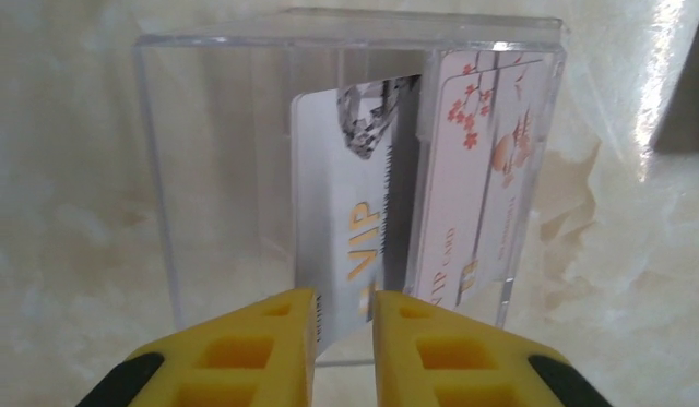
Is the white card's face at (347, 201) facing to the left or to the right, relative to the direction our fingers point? right
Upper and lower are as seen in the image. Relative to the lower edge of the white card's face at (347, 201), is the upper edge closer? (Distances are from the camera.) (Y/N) Y
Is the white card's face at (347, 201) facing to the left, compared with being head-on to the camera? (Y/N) N
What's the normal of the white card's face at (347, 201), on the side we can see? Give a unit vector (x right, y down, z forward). (0.63, 0.39, -0.67)
